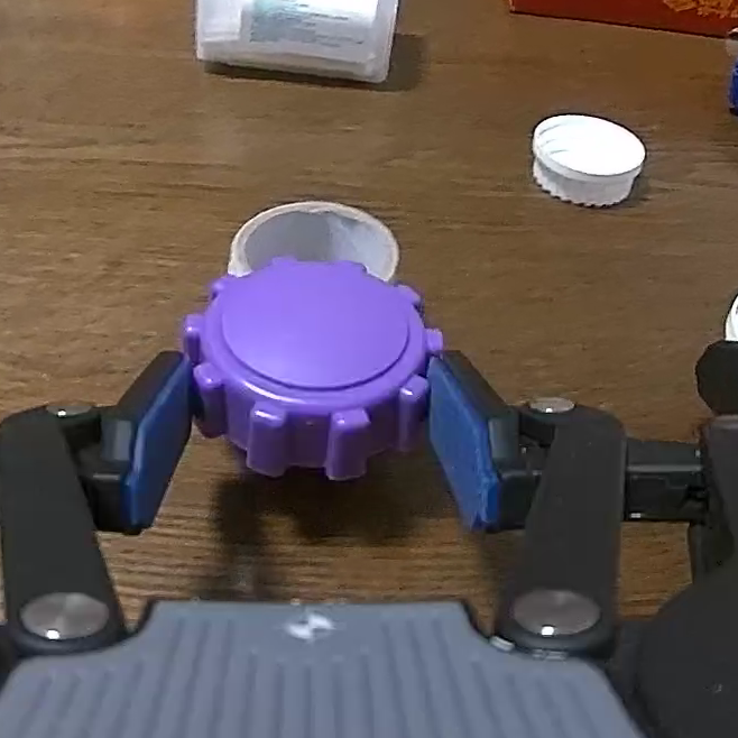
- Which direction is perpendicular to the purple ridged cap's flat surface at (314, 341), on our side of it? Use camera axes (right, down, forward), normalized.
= x=0.09, y=-0.64, z=-0.76
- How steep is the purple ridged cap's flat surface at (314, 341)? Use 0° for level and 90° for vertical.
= 4 degrees
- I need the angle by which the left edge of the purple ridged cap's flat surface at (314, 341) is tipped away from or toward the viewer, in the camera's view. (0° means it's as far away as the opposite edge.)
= 3 degrees toward
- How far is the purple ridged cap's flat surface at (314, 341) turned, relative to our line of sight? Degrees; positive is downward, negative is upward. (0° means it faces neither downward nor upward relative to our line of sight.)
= -42
